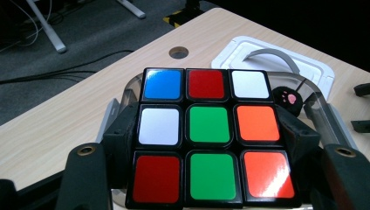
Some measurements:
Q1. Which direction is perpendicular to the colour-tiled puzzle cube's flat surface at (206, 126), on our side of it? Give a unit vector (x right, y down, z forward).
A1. (0.01, -0.52, -0.85)

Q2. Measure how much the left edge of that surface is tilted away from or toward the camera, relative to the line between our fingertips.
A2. toward by 1 degree

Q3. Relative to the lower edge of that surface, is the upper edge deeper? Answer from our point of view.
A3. yep

